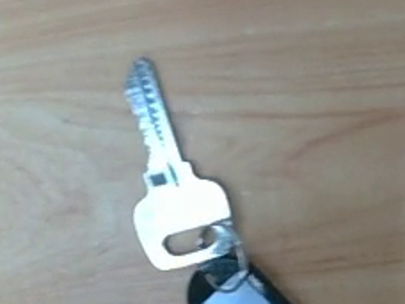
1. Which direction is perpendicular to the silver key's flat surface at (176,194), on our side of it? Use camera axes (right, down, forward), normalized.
x=-0.26, y=0.07, z=-0.96
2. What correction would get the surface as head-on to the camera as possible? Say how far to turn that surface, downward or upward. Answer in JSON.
{"turn": "up", "degrees": 8}
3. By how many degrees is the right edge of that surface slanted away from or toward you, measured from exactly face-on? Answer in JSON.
{"direction": "toward", "degrees": 17}
